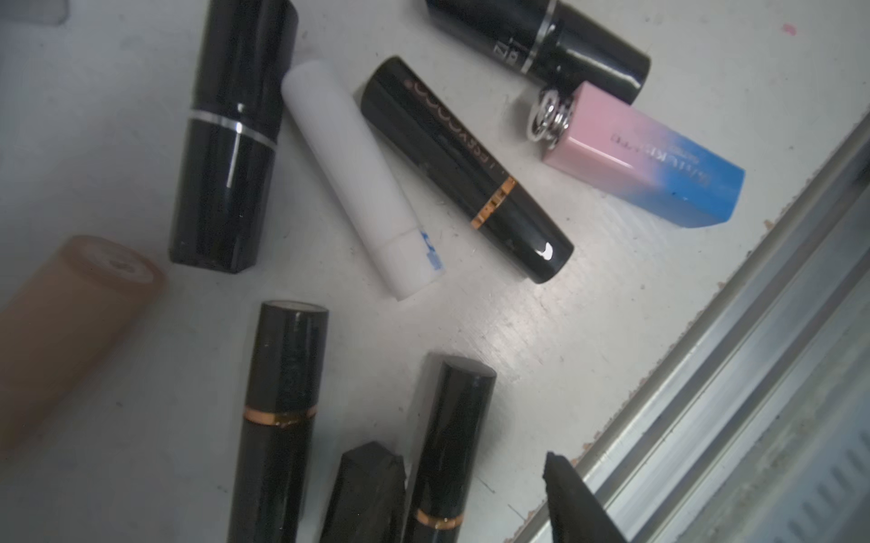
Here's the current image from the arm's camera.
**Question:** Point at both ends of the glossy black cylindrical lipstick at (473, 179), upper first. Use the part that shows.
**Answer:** (374, 72) and (558, 270)

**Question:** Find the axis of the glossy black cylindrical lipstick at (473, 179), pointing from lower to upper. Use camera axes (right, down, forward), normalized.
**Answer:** [-0.73, -0.68, -0.03]

